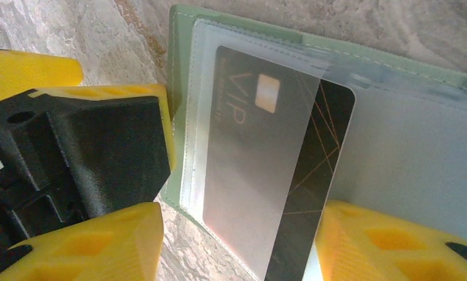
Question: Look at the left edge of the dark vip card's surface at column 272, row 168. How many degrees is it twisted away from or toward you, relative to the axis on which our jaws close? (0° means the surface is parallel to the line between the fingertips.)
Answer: away by 40 degrees

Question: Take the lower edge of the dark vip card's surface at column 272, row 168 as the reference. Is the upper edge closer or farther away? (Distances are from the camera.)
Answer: closer

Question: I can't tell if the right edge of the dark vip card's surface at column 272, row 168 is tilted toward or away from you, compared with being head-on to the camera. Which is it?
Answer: toward

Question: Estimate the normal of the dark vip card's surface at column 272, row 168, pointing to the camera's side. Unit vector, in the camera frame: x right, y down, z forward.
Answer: [-0.64, 0.28, -0.71]

